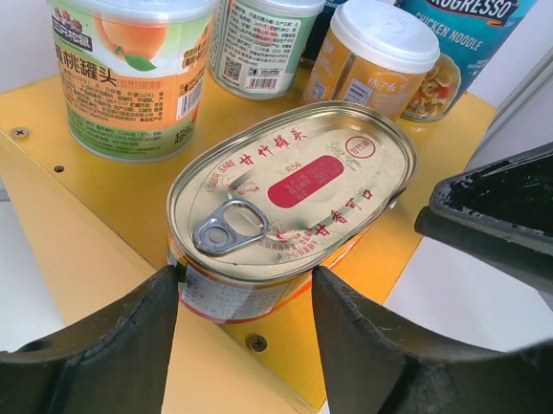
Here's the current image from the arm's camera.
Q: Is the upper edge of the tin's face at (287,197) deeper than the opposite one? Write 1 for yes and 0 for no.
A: 1
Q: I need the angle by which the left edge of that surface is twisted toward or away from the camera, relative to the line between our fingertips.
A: 10° toward
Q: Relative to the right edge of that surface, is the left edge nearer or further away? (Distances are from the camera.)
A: nearer
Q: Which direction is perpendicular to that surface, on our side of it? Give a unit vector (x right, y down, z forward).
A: [0.23, -0.64, -0.74]
